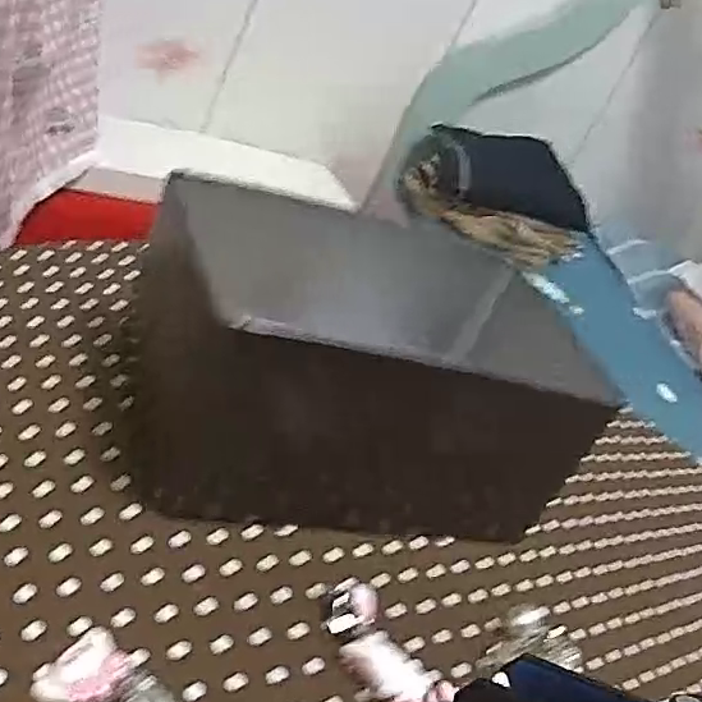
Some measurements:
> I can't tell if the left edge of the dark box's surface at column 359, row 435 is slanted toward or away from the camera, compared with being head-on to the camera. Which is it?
toward
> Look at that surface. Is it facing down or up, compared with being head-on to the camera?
down
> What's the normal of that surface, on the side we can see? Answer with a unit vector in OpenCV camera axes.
[0.30, 0.59, -0.75]
